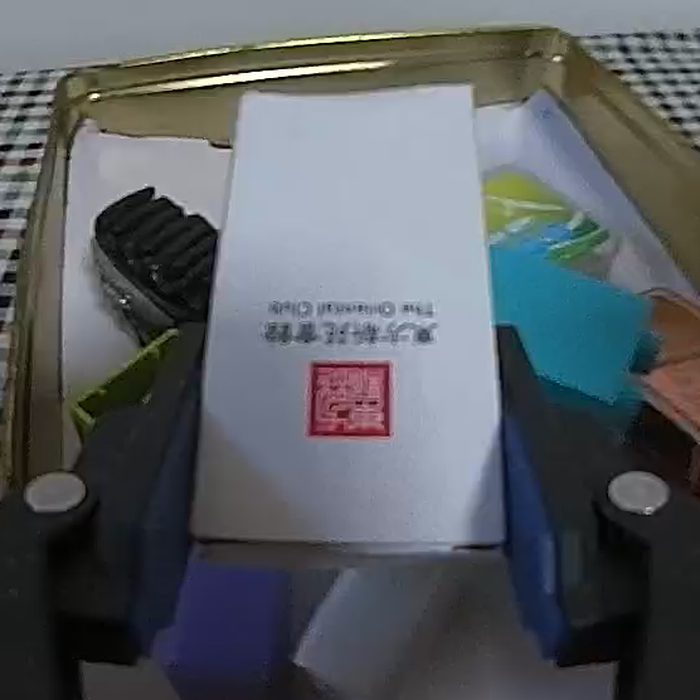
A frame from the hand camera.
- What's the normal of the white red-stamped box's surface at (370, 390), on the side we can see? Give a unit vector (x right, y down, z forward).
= [-0.02, -0.26, -0.97]
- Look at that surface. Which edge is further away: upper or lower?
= upper
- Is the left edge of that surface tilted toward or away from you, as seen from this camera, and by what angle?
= 0 deg
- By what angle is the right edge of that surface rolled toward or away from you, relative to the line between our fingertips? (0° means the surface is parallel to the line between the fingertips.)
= toward by 2 deg
